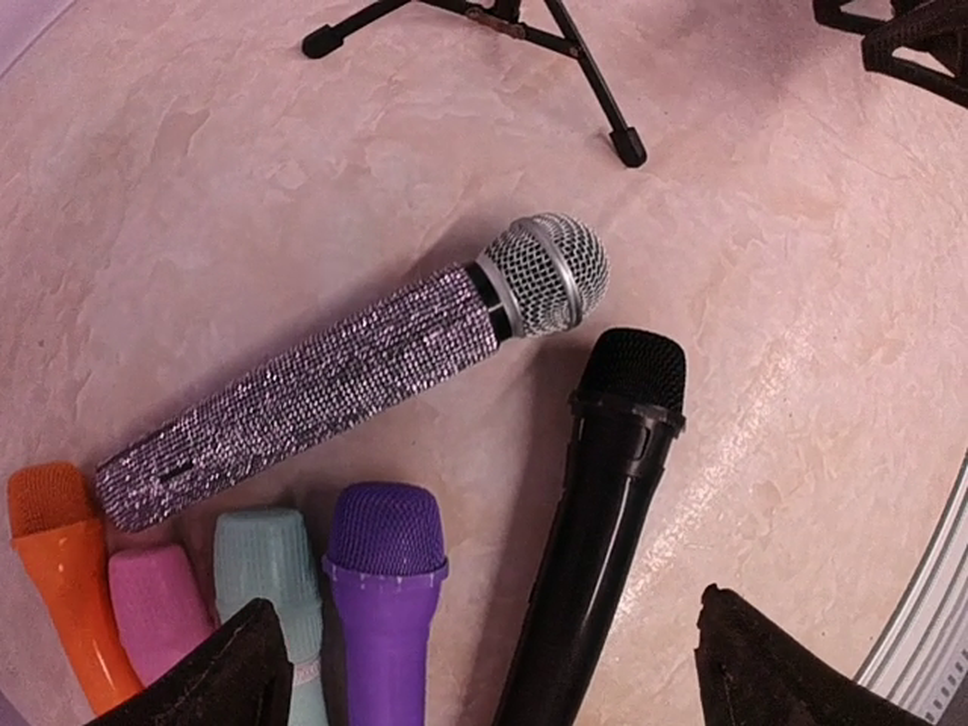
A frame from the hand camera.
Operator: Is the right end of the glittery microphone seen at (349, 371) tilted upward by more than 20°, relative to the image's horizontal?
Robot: yes
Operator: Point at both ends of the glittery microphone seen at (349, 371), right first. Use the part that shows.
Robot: (600, 243) and (103, 509)
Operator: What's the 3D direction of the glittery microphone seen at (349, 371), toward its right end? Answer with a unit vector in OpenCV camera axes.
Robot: x=0.88, y=-0.46, z=0.10
